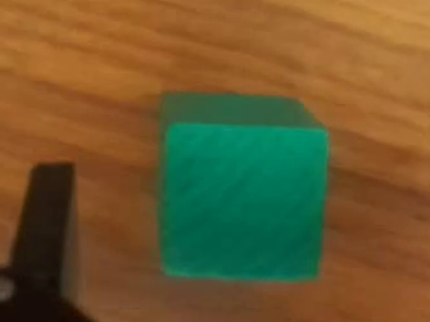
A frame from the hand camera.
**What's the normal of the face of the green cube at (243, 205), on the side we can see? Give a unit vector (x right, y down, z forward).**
[0.05, 0.22, -0.97]

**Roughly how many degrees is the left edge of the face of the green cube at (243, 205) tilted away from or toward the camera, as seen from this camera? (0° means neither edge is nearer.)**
5 degrees toward the camera.

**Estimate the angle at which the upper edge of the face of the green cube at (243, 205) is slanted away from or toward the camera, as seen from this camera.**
15 degrees toward the camera.

